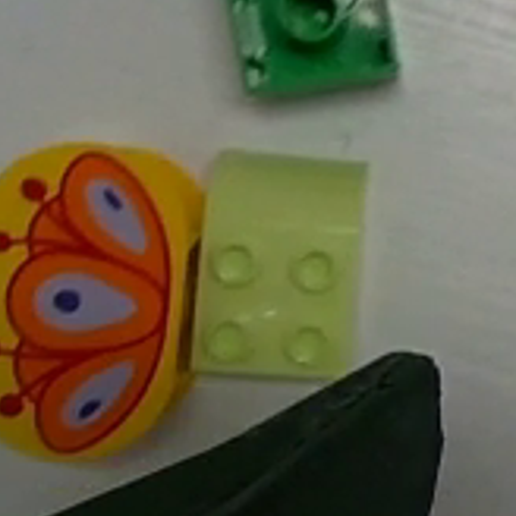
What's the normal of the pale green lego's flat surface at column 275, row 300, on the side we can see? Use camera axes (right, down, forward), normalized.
(-0.07, 0.05, -1.00)
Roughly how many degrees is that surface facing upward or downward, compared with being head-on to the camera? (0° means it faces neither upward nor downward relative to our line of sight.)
4° down.
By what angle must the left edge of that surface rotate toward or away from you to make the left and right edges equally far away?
Turn it 3° toward me.
